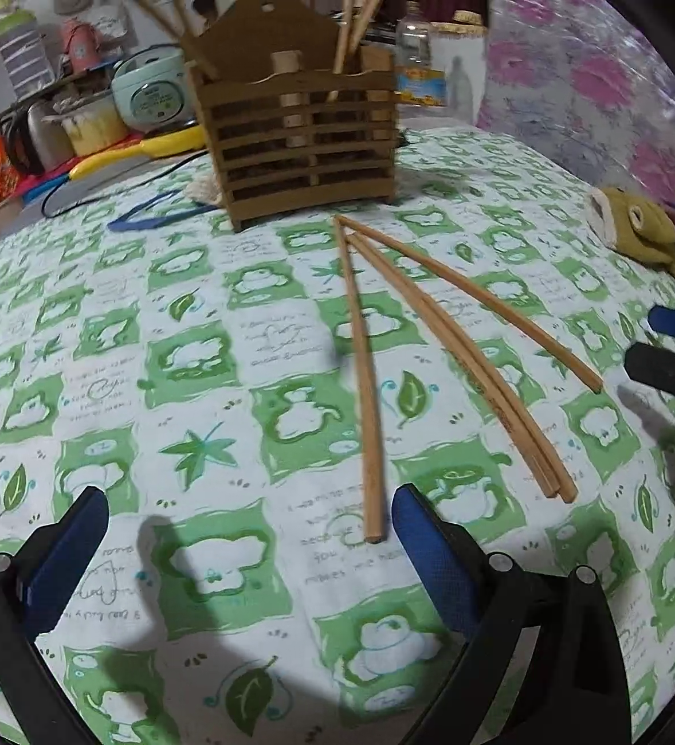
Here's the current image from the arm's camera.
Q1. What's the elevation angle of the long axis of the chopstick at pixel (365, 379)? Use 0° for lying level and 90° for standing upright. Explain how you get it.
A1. Ends: upper (337, 218); lower (376, 542)
Axis, lower to upper (right, down, forward): [-0.05, -0.77, 0.63]
Up: [0.03, -0.64, -0.77]
Result: 0 degrees

